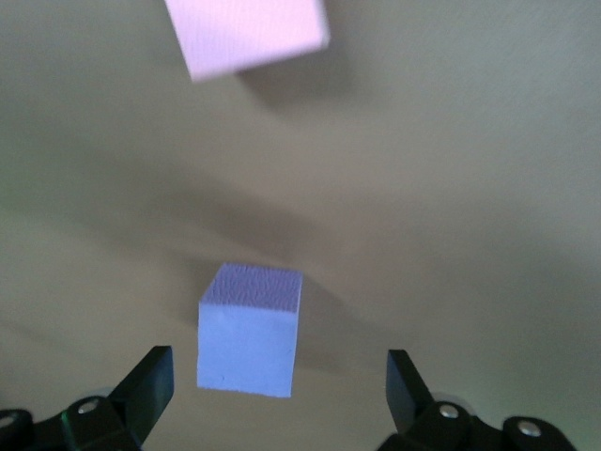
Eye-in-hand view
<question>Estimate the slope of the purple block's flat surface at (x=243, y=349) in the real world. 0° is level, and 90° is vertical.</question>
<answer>10 degrees</answer>
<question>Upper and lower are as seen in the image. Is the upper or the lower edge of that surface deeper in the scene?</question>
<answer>the lower edge</answer>
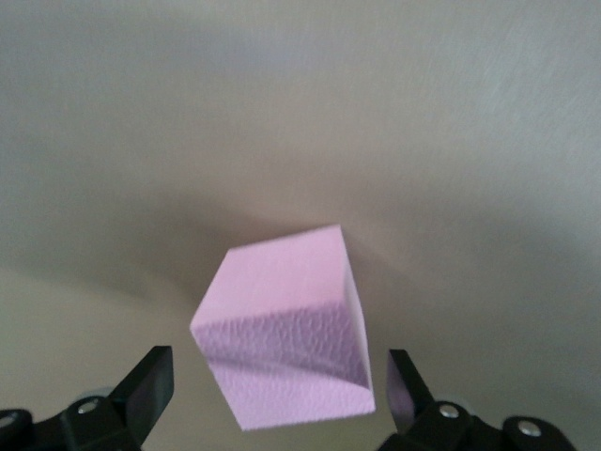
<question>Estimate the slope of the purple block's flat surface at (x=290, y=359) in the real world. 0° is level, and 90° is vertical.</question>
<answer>2 degrees</answer>
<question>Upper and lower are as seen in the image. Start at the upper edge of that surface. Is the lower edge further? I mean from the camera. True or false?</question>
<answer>true</answer>
